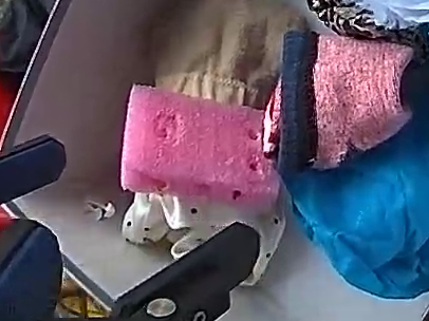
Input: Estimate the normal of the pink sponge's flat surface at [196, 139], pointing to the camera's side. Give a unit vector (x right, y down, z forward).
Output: [0.20, -0.45, -0.87]
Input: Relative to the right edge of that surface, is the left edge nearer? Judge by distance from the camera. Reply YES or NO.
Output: YES
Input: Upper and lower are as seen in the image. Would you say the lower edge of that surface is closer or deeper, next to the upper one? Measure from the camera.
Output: closer
